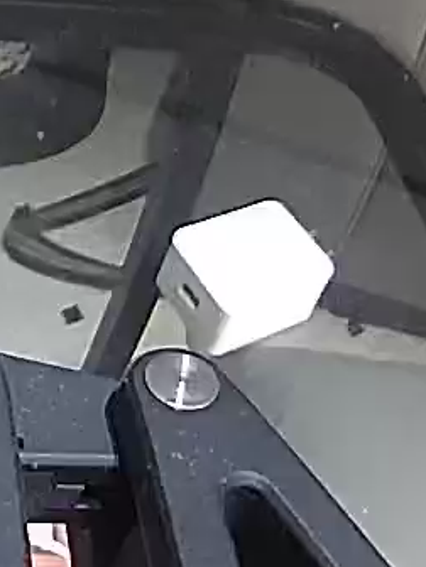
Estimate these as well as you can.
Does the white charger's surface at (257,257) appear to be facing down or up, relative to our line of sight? up
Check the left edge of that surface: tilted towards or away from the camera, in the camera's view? towards
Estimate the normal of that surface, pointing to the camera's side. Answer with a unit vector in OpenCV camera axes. (0.28, -0.67, -0.68)
